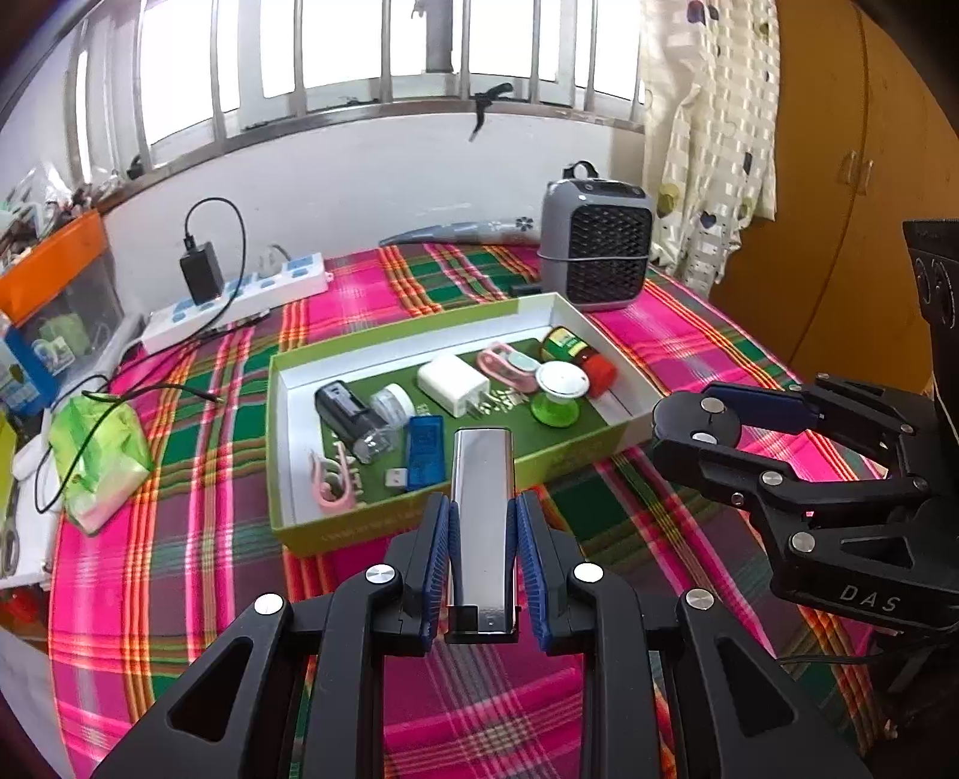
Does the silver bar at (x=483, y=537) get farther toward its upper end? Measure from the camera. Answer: Yes.
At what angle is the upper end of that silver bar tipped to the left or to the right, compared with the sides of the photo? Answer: 0 deg.
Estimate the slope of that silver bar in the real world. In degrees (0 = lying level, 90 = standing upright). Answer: 3 deg.
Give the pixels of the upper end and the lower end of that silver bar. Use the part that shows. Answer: (x=482, y=428) and (x=483, y=644)
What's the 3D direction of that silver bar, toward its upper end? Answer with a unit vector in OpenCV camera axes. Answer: (0.00, -0.65, 0.76)
